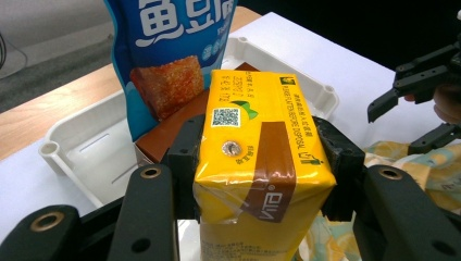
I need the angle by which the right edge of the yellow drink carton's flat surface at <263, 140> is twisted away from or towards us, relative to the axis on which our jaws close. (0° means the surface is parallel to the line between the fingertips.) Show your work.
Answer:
Normal (right, down, forward): x=0.07, y=-0.70, z=-0.71
Line between the fingertips: x=1.00, y=0.00, z=0.00
Result: away from us by 4°
